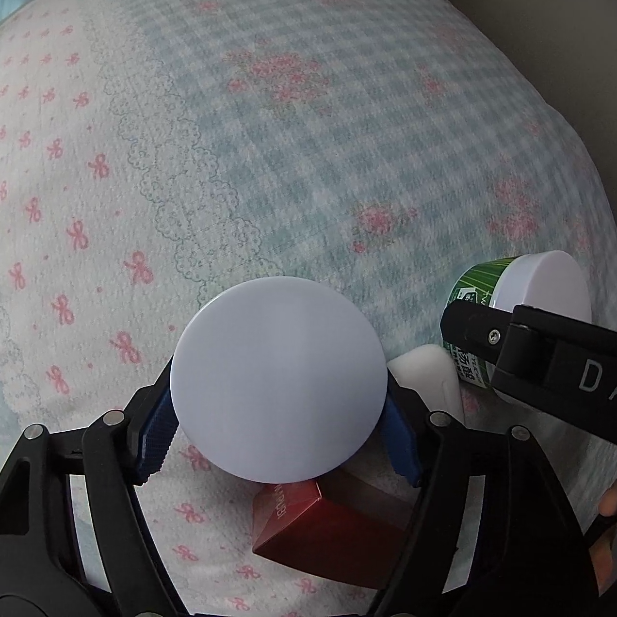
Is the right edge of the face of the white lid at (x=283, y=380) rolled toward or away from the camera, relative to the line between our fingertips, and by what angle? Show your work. Normal (right, down, forward): x=0.16, y=-0.03, z=-0.99
Line between the fingertips: x=0.99, y=0.00, z=0.12
Result: away by 2°
